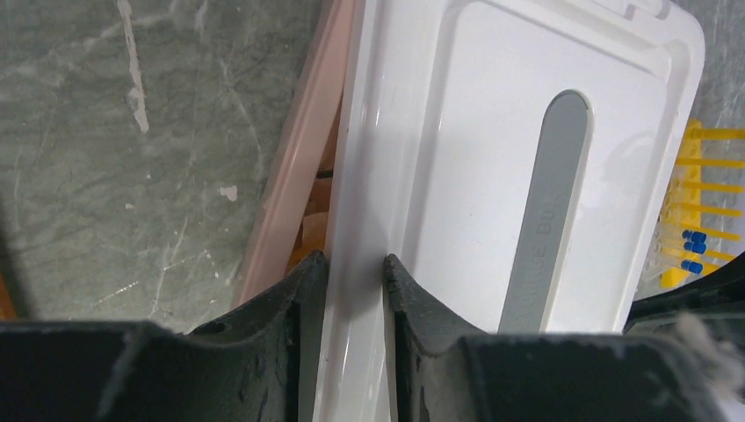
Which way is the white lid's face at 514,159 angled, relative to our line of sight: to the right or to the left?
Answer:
right
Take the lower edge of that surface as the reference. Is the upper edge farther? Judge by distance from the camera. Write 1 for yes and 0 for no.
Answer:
0
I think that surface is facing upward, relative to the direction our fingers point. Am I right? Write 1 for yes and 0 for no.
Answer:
1
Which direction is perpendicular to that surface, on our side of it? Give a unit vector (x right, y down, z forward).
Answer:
(0.43, 0.21, -0.88)
